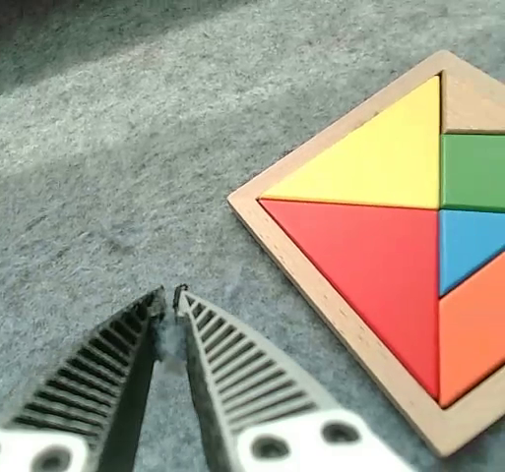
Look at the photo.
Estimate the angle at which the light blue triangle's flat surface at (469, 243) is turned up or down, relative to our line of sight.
26° up
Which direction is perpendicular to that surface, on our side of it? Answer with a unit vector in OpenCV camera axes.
x=-0.14, y=-0.44, z=-0.89
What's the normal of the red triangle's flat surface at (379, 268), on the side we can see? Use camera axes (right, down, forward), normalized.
x=-0.15, y=-0.44, z=-0.88
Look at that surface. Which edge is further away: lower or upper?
The upper edge
